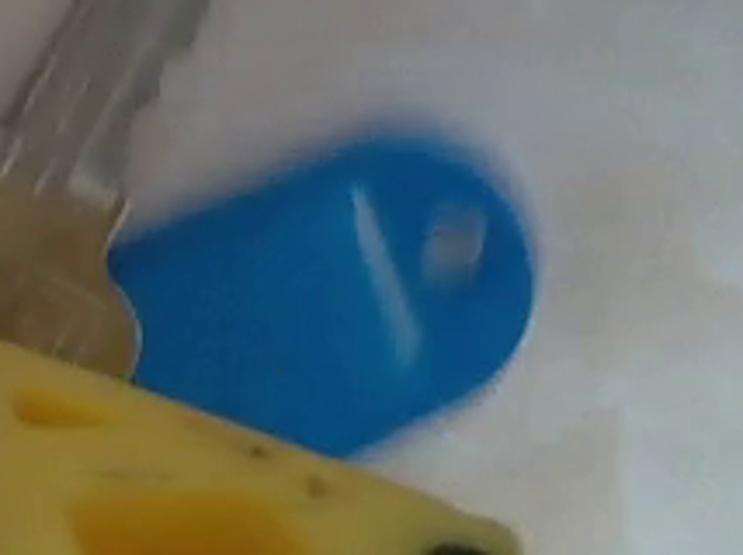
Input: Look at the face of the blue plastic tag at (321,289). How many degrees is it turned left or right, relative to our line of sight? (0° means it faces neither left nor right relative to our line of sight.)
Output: 32° right.
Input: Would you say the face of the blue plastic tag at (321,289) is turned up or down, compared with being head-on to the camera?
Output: Down.
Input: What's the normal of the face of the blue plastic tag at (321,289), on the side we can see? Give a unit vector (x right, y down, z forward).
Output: x=0.53, y=0.30, z=-0.79
